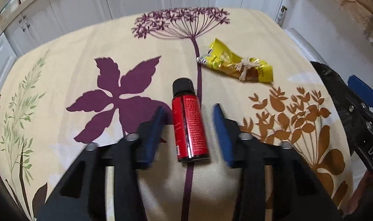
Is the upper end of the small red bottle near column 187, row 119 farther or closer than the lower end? Farther
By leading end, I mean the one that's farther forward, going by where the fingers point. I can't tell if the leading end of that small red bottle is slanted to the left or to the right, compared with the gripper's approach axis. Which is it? Left
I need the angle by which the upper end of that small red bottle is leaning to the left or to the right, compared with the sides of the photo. 10 deg left
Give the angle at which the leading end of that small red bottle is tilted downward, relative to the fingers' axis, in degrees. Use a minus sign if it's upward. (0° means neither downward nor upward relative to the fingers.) -33
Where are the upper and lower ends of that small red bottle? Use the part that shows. column 180, row 78 and column 194, row 161
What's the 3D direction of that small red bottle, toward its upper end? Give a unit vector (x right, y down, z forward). (-0.15, -0.88, 0.45)
